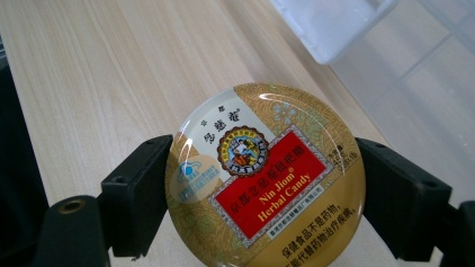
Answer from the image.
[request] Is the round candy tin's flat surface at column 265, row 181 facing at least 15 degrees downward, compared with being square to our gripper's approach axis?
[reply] no
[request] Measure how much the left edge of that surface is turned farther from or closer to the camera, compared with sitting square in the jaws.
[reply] 2 degrees farther from the camera
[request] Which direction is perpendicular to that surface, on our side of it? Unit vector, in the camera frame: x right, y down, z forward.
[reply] (-0.01, -0.21, -0.98)
